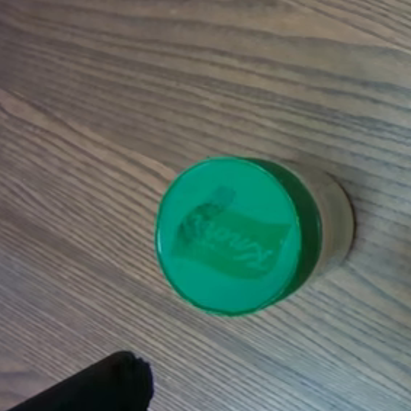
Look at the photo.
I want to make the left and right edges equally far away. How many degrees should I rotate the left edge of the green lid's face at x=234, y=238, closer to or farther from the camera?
turn it closer to the camera by 29 degrees
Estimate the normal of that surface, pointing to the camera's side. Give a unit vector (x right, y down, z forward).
[-0.53, 0.02, -0.85]
